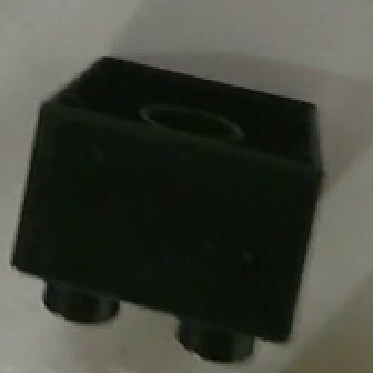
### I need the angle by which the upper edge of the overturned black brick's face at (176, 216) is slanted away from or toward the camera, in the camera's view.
Toward by 18°

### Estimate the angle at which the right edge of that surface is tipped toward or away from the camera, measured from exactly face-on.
Toward by 5°

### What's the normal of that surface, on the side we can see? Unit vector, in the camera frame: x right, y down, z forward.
[-0.08, 0.28, -0.96]

